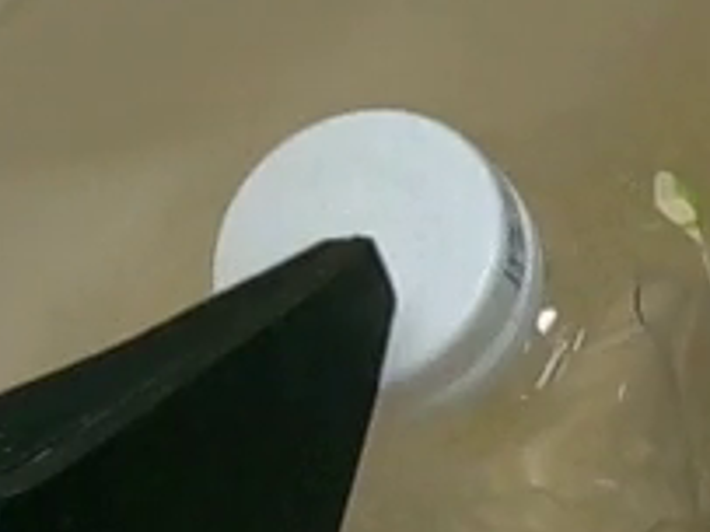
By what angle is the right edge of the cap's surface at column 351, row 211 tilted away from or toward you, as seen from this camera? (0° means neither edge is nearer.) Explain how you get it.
Normal (right, down, forward): x=-0.27, y=-0.37, z=-0.89
Result: toward by 17°
